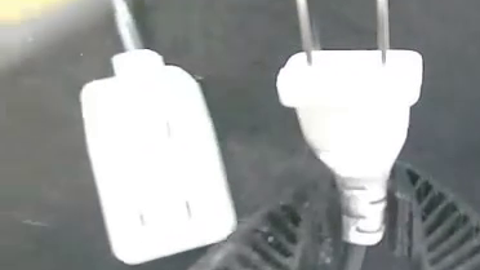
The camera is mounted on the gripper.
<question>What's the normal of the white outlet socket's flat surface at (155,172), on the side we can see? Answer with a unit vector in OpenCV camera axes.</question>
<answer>x=-0.12, y=-0.08, z=-0.99</answer>
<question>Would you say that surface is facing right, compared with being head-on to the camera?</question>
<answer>Nope</answer>
